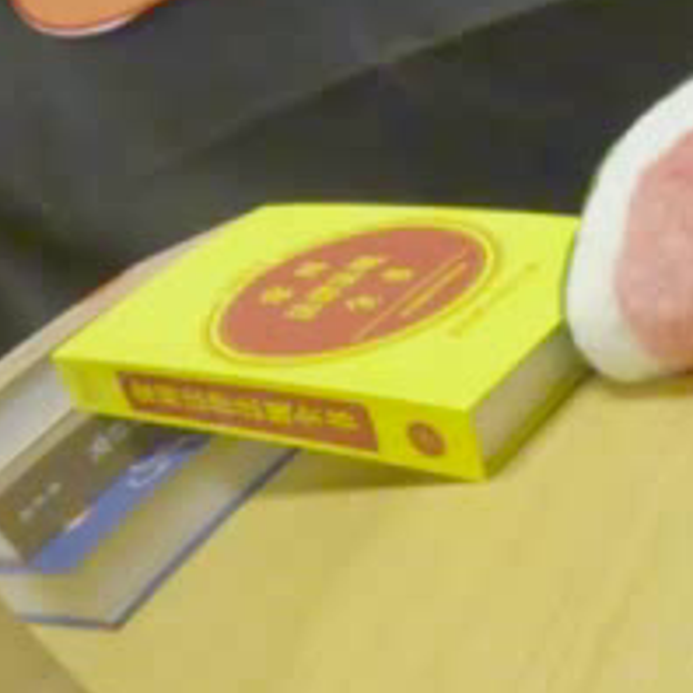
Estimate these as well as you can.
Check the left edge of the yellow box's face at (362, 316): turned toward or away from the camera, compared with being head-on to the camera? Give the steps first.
Normal (right, down, forward): [-0.27, -0.80, -0.53]
Result: Away from the camera
